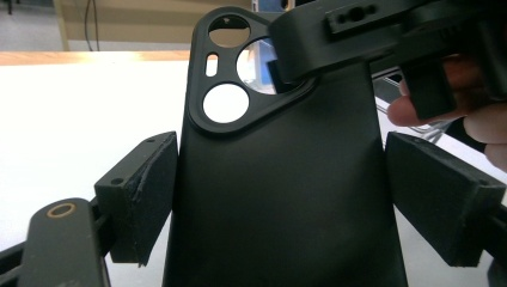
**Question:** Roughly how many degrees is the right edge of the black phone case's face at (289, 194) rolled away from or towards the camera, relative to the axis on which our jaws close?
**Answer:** towards the camera by 3 degrees

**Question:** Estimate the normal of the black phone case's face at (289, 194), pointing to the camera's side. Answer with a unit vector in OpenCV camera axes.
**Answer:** (-0.05, -0.28, -0.96)

